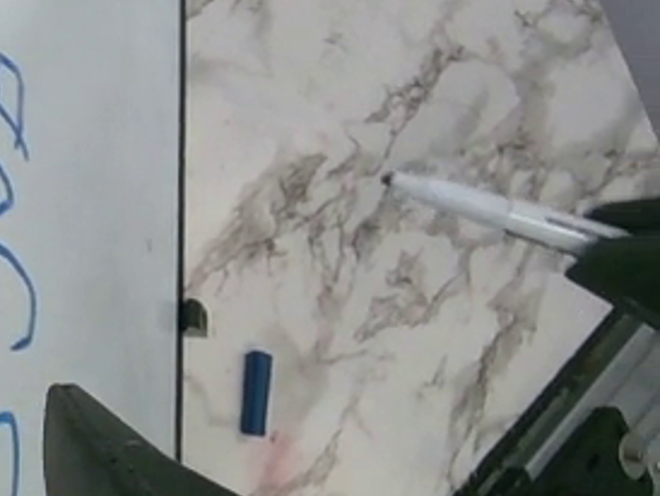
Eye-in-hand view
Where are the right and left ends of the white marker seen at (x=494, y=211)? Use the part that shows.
(x=618, y=248) and (x=384, y=177)
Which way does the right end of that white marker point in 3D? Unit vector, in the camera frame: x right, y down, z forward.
[0.93, 0.34, 0.09]
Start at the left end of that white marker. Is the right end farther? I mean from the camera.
Yes.
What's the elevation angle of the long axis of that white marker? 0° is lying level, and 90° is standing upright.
38 degrees.
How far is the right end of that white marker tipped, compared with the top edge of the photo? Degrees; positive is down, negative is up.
17
